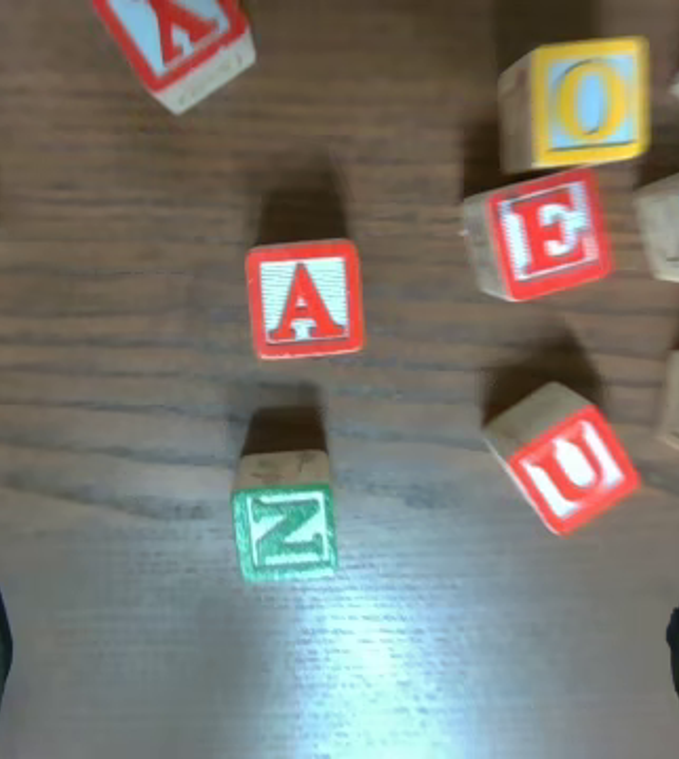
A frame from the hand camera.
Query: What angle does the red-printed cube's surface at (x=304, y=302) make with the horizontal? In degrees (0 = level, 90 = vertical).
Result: 1°
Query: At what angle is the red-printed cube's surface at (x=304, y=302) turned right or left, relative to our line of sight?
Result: 0°
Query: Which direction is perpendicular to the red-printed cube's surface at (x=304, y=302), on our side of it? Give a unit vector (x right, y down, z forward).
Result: x=0.05, y=0.24, z=-0.97
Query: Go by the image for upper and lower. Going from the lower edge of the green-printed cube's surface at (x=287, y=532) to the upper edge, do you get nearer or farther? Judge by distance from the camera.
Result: nearer
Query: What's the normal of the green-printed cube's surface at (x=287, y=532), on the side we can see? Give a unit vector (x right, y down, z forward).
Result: x=0.04, y=0.22, z=-0.98
